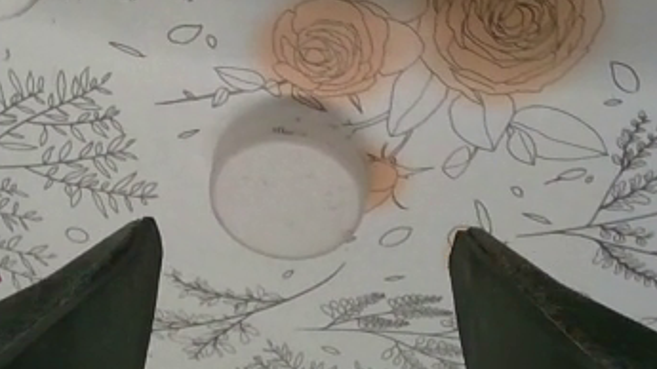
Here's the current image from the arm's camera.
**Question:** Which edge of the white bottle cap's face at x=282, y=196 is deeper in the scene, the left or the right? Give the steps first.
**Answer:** Normal (right, down, forward): x=-0.15, y=0.53, z=-0.83
Result: Left.

